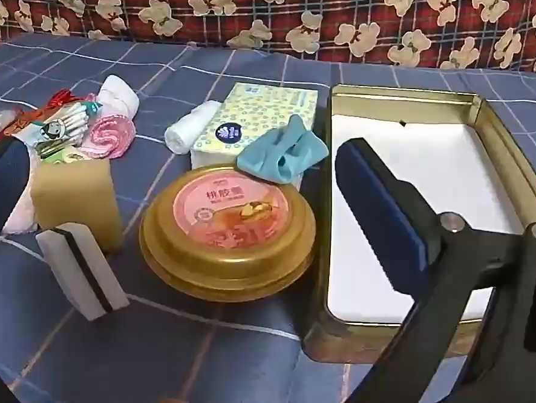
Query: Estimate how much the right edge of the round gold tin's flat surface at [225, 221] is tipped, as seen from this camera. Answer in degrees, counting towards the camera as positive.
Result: -1
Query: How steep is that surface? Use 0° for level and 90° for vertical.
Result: 2 degrees
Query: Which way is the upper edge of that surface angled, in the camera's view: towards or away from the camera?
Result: away from the camera
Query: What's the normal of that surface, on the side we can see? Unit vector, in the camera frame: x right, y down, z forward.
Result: [0.07, -0.73, -0.68]
